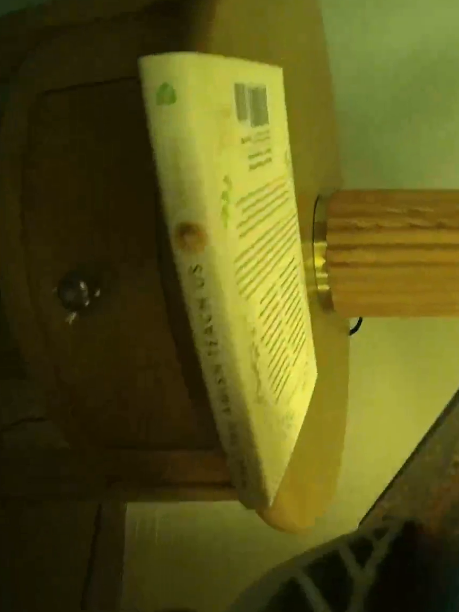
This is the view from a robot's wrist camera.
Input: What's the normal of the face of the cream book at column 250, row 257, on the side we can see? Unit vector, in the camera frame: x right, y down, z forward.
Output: x=0.93, y=-0.03, z=-0.36
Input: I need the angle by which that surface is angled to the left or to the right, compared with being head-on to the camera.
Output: 71 deg right
